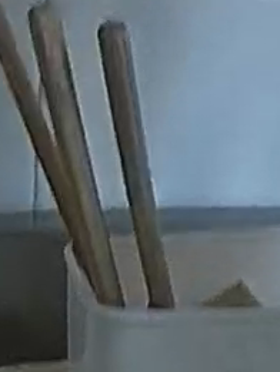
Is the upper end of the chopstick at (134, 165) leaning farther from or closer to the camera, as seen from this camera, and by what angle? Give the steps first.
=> Ends: upper (111, 19); lower (163, 309)
Axis, lower to upper (right, down, forward): x=-0.14, y=-0.72, z=-0.68
Result: Closer to the camera by 43 degrees.
